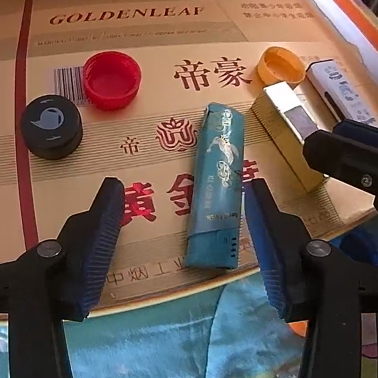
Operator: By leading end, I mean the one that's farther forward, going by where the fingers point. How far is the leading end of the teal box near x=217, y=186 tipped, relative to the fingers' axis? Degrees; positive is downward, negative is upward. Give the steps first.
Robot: Ends: upper x=223, y=103; lower x=210, y=269
Axis, lower to upper (right, down, forward): x=0.11, y=-0.91, z=0.39
Fingers: x=-0.02, y=-0.51, z=0.86
Result: -36
